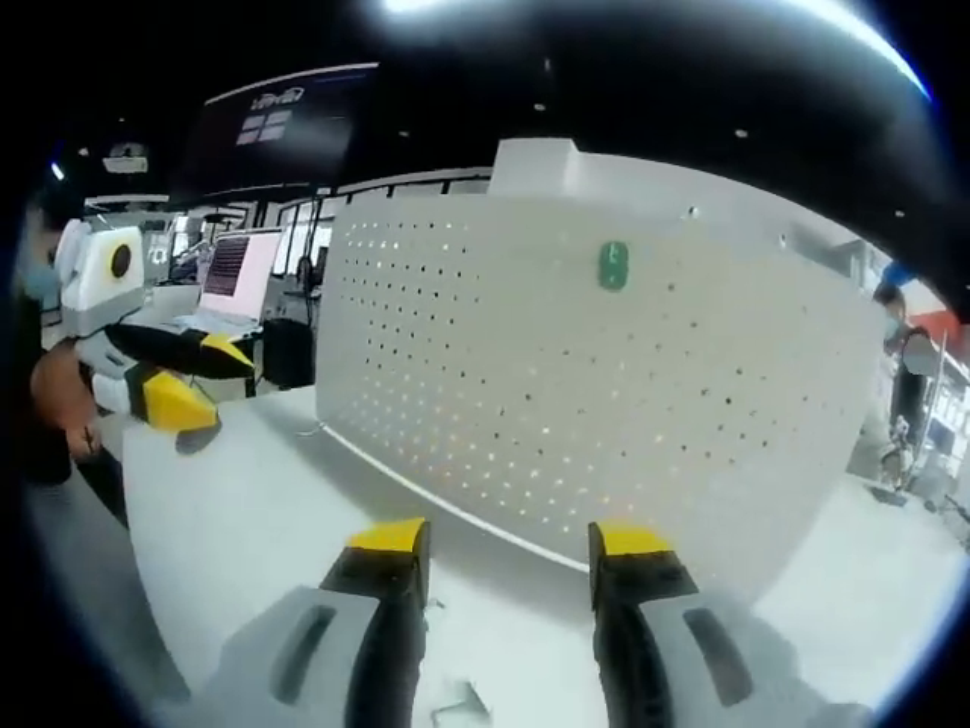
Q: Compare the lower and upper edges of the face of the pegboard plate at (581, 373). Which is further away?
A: the lower edge
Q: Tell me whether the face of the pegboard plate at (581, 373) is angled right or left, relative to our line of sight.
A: left
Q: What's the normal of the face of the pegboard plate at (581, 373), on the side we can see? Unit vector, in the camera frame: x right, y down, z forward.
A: [-0.49, 0.12, -0.86]
